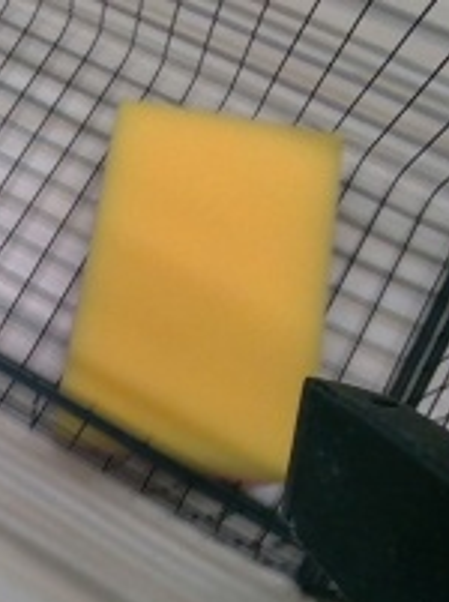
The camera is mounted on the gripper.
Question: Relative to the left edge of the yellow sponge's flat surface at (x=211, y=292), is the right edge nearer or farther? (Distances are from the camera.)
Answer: farther

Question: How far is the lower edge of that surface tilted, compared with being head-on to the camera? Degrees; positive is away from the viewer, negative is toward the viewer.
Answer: -20

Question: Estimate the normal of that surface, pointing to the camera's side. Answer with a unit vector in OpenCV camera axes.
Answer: x=0.27, y=-0.32, z=-0.91

